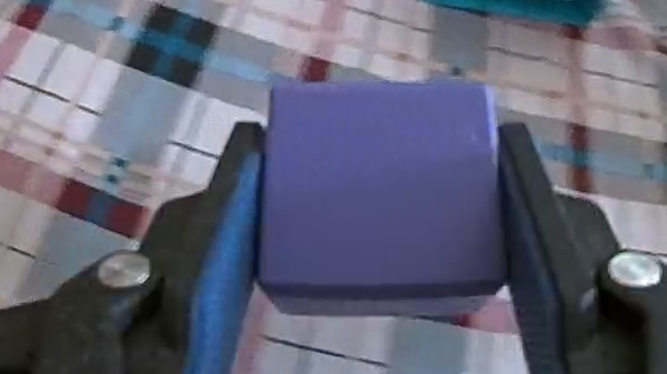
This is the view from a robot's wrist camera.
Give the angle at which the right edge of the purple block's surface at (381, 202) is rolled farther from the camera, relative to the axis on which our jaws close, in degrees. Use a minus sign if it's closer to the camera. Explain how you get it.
Normal (right, down, forward): (-0.09, -0.27, -0.96)
Line between the fingertips: (1.00, 0.01, -0.05)
Result: -3
